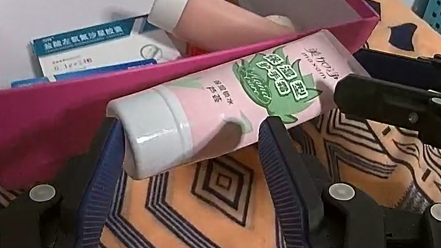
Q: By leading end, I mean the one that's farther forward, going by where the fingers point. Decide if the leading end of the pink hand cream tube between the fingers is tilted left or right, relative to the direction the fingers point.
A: Right.
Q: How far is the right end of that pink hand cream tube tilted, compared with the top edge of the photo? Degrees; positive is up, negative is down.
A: 22
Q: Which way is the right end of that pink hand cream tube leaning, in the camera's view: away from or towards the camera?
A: Away.
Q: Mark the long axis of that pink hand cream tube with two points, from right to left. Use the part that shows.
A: (357, 51) and (117, 147)
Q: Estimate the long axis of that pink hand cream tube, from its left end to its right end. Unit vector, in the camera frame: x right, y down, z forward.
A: (0.79, -0.33, 0.53)
